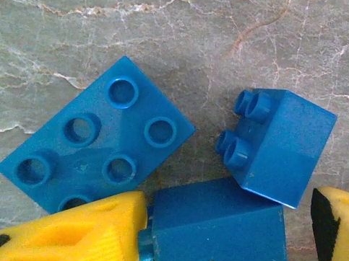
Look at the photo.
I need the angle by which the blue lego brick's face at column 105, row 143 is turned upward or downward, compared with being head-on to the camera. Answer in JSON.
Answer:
{"direction": "down", "degrees": 11}
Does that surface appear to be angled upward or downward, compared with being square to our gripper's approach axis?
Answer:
up
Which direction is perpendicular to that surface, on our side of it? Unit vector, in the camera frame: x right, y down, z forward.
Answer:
[0.09, 0.14, -0.99]
